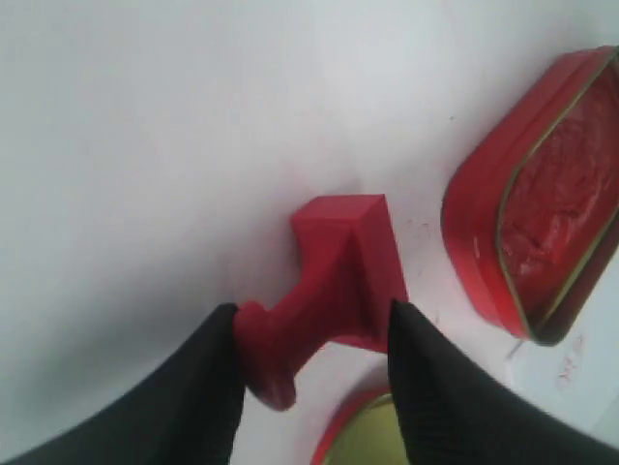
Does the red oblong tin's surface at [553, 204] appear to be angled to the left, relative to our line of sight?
no
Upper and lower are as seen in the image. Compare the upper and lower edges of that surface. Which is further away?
lower
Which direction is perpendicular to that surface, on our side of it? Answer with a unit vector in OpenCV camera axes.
[0.58, 0.13, -0.81]
